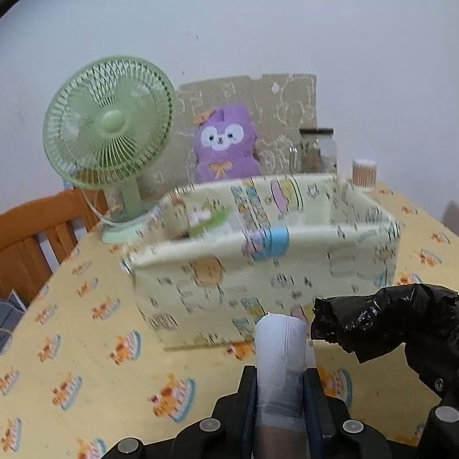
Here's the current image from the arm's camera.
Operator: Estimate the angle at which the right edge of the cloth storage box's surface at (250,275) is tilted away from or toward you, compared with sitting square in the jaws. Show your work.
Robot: Normal (right, down, forward): x=-0.01, y=0.41, z=-0.91
Line between the fingertips: x=0.99, y=-0.02, z=-0.17
Result: 8° away from me.
